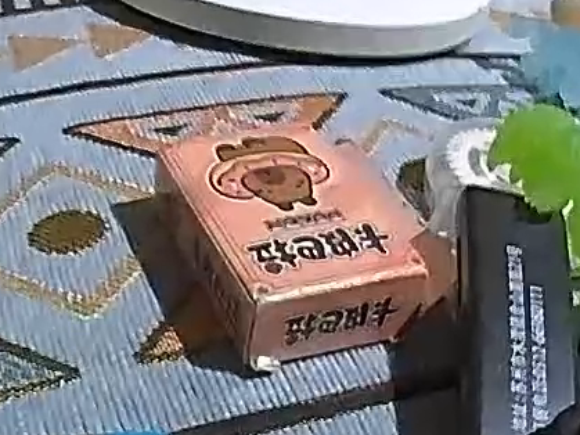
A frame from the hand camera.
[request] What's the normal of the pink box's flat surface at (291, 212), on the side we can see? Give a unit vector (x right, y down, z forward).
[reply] x=0.14, y=-0.77, z=-0.62
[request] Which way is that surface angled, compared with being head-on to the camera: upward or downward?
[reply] Upward
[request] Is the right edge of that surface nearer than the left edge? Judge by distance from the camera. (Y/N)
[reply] N
